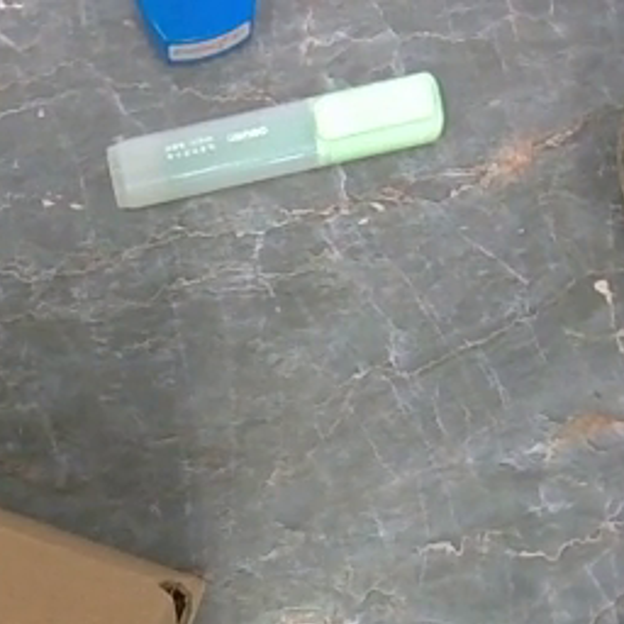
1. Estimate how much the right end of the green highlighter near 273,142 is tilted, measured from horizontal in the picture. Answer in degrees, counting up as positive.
13
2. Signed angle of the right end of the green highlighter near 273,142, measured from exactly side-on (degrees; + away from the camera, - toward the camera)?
6
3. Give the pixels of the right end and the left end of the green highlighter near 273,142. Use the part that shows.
443,104 and 113,179
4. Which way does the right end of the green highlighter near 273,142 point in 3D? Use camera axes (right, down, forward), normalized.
x=0.98, y=-0.18, z=0.11
